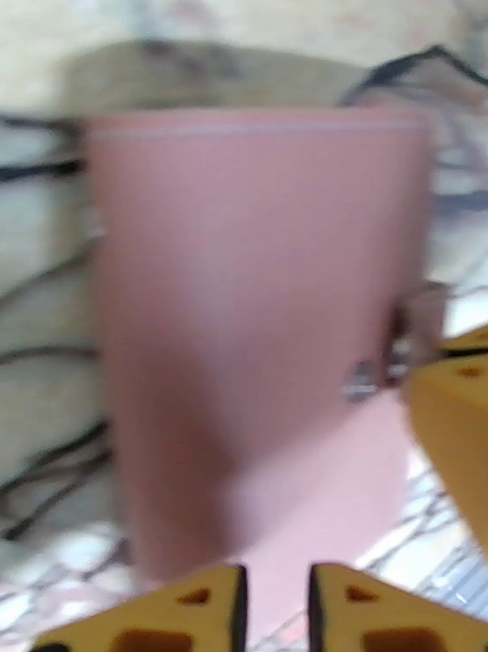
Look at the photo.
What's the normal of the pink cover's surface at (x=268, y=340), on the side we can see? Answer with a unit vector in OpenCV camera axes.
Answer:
[0.64, 0.27, -0.72]
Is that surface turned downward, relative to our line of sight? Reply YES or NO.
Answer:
YES
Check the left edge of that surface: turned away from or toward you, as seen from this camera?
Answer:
toward me
